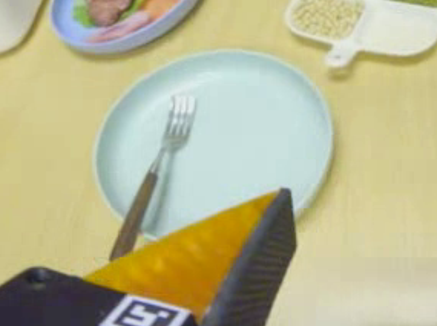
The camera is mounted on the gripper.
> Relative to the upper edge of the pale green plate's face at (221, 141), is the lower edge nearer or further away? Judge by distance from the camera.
Nearer.
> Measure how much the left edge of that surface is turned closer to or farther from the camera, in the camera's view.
21 degrees farther from the camera.
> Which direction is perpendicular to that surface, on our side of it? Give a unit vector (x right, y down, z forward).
x=-0.33, y=-0.44, z=-0.83
